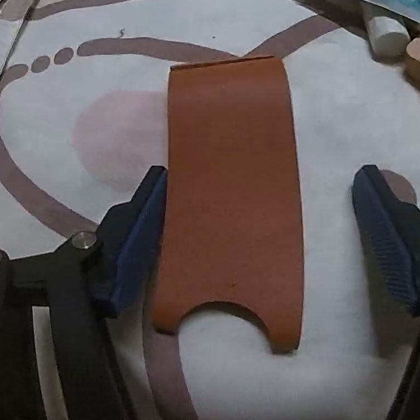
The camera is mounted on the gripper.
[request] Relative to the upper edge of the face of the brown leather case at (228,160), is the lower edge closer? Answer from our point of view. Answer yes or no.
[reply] Yes.
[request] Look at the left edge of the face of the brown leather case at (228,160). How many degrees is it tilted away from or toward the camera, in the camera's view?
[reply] 5 degrees away.
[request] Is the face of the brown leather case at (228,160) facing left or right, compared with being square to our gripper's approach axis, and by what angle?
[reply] 1 degree left.
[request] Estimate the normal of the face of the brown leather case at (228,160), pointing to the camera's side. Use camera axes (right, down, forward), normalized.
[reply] (-0.13, -0.11, -0.99)
